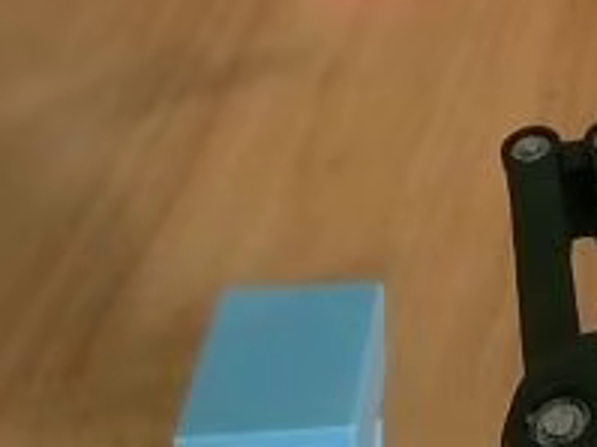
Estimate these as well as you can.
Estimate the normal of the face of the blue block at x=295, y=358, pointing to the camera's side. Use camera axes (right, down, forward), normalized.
(-0.10, -0.65, -0.76)

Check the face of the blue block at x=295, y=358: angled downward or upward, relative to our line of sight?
Up.

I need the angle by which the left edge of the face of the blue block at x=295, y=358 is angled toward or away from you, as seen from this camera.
8 deg away.

